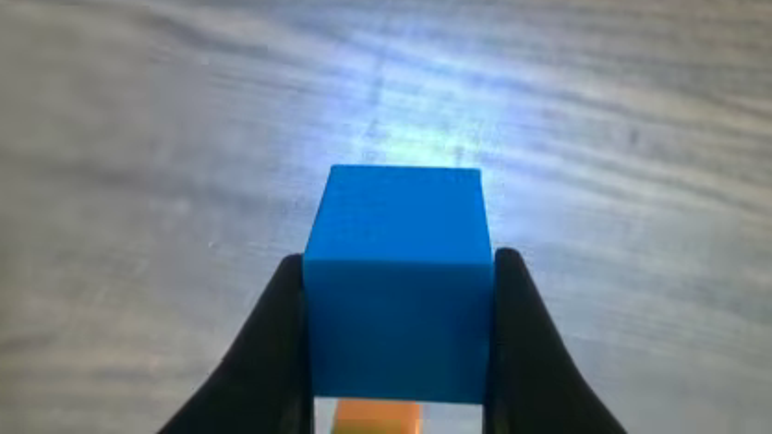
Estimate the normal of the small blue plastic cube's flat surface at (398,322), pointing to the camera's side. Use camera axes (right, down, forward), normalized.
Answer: [-0.05, 0.43, -0.90]
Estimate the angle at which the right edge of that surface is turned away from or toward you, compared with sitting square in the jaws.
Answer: Toward by 2°
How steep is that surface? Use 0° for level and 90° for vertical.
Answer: 1°
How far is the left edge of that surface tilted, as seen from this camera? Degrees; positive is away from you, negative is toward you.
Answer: 2
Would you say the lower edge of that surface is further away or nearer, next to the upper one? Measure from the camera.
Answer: Further away
